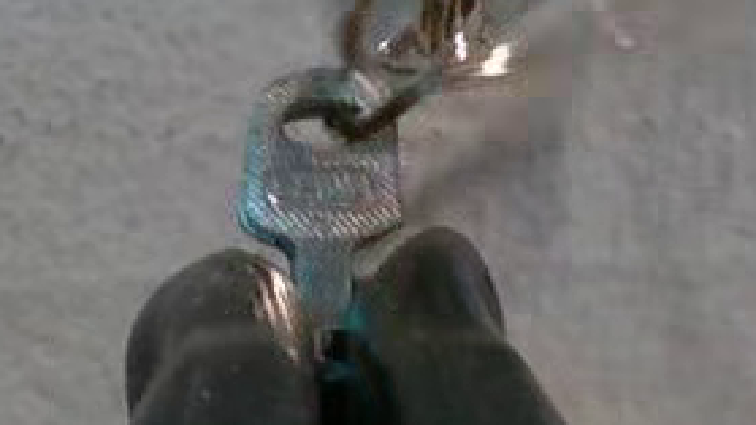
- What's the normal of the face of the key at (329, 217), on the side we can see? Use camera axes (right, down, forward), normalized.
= (0.08, -0.63, -0.77)
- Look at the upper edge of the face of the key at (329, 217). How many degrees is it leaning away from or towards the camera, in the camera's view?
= 39 deg away
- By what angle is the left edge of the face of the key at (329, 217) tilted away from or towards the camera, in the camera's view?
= 4 deg towards
